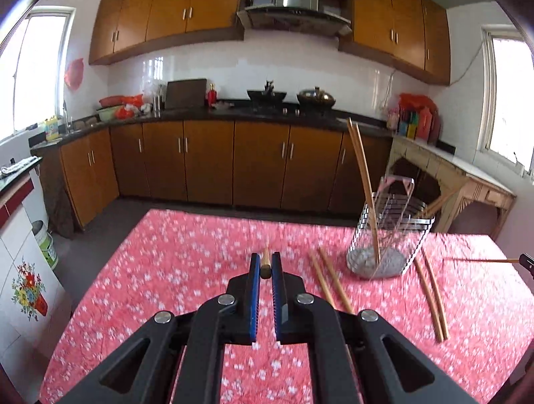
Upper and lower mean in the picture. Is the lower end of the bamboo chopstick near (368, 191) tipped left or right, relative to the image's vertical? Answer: right
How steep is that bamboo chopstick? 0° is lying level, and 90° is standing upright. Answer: 61°
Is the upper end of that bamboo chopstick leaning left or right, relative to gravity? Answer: left
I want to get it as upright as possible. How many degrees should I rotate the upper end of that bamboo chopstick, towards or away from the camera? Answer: turn it away from the camera by 14°
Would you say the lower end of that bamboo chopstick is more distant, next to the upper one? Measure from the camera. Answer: yes
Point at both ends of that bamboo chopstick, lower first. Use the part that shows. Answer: (377, 266) and (349, 117)
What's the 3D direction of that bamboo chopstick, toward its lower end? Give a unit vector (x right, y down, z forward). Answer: x=0.39, y=0.83, z=0.39
